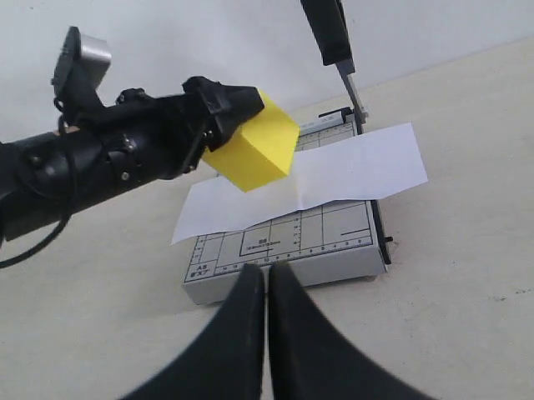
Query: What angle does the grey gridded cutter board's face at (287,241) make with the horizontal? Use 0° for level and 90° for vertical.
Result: 0 degrees
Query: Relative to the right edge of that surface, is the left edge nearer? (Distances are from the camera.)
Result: no
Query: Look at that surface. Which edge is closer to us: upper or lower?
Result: lower
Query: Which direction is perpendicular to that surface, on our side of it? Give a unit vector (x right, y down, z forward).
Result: [-0.38, -0.73, -0.57]
